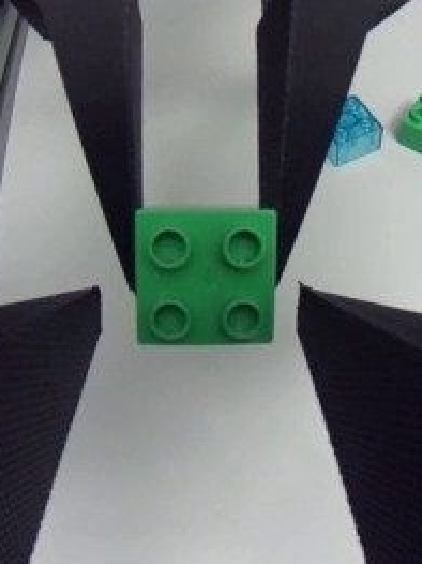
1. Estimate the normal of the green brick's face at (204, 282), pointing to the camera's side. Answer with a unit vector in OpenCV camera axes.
x=-0.04, y=0.17, z=-0.98
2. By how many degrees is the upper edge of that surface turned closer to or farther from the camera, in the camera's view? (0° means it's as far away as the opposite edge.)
10 degrees closer to the camera.
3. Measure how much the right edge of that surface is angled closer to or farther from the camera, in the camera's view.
3 degrees closer to the camera.
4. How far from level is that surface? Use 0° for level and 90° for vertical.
37 degrees.
